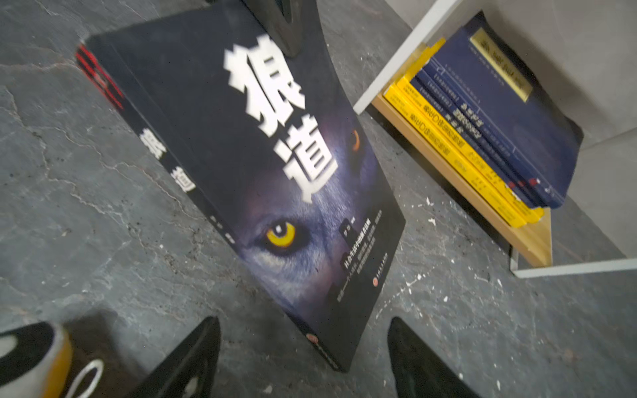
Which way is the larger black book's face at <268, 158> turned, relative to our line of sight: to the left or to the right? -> right
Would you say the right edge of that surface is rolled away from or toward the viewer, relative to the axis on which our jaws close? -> away
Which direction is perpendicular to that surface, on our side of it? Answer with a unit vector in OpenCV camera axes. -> [0.72, -0.10, -0.68]
